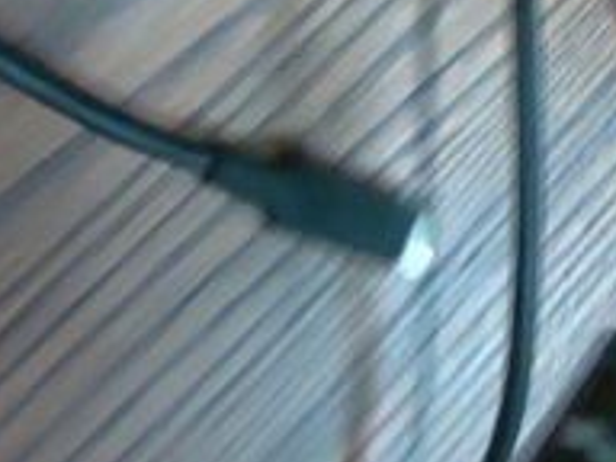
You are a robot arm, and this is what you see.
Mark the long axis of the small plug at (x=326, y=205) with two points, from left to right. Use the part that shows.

(x=211, y=157) and (x=436, y=250)

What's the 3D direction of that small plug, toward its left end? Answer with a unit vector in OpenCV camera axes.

x=-0.84, y=-0.37, z=-0.40

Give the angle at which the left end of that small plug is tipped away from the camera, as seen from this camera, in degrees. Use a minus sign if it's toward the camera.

-24

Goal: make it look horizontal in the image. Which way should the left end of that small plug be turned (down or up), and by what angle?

Turn it down by 22 degrees.

